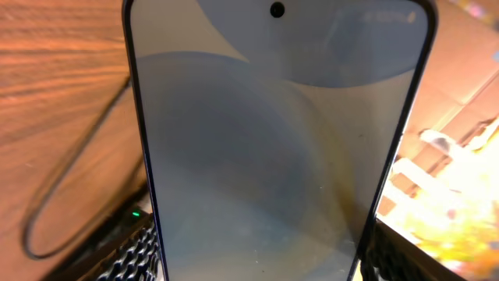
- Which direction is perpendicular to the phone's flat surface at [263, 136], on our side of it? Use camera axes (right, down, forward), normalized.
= [-0.04, 0.37, -0.93]
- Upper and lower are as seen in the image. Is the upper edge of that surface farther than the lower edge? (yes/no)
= No
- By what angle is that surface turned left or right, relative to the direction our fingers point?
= Left by 2 degrees
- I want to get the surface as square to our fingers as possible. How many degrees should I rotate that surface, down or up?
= Turn it down by 4 degrees
